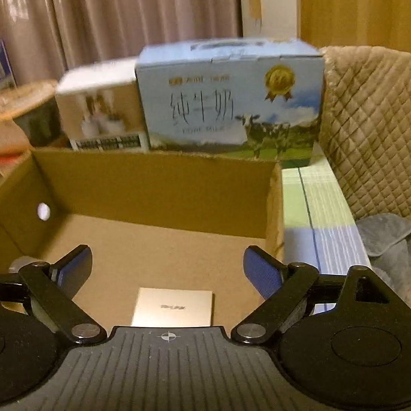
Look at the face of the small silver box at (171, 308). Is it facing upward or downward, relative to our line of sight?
Up.
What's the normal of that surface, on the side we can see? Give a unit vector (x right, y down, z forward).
(-0.01, -0.71, -0.70)
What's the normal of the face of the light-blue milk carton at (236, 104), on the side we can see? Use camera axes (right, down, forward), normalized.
(0.07, 0.70, -0.71)
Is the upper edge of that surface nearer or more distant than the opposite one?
Nearer.
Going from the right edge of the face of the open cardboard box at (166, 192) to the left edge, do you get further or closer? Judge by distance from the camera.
Further.
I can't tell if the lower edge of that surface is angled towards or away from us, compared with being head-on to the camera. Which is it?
Away.
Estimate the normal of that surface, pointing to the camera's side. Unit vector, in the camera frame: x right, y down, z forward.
(-0.18, 0.71, -0.68)
